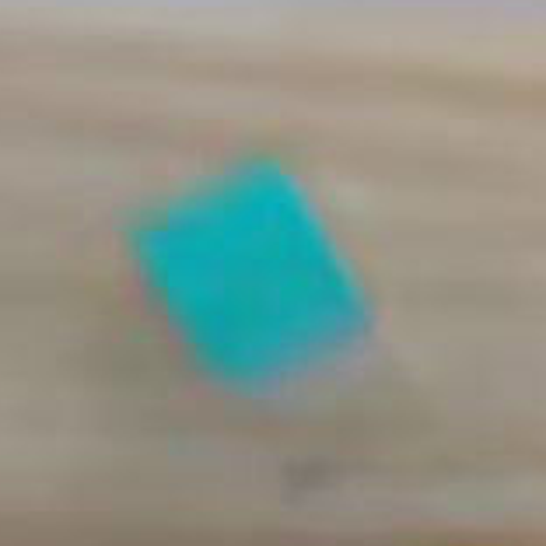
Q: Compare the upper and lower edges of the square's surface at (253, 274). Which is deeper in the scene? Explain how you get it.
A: Normal (right, down, forward): (-0.14, -0.20, -0.97)
Result: the upper edge
